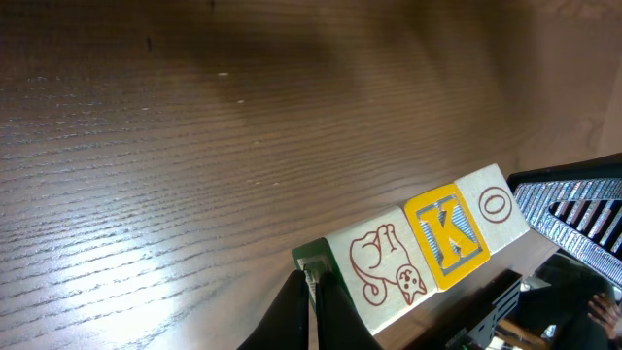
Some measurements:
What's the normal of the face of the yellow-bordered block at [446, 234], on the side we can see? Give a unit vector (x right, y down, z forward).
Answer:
[0.31, -0.27, -0.91]
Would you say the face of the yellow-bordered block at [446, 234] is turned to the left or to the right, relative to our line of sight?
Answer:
To the right.
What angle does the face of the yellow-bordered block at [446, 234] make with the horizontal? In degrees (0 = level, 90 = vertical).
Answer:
34°.
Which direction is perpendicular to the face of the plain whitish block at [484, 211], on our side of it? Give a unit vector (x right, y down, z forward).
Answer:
[0.36, -0.31, -0.88]
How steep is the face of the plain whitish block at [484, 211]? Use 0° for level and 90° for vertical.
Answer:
34°.
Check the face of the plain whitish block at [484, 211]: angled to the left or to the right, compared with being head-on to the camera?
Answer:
To the right.
